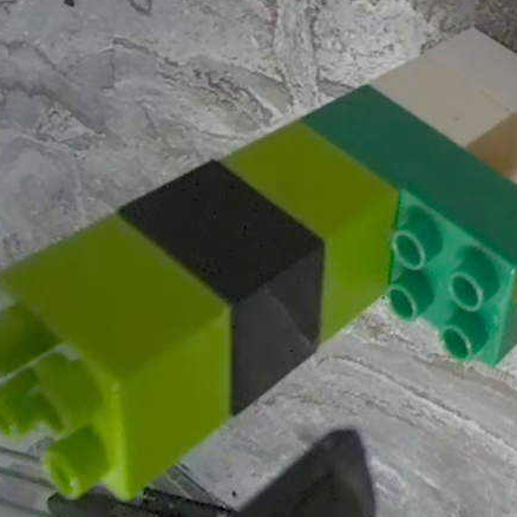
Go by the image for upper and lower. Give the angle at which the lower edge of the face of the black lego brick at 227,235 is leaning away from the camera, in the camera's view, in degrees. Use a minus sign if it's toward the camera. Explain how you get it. Normal (right, down, forward): (-0.02, -0.66, -0.75)
Result: -43
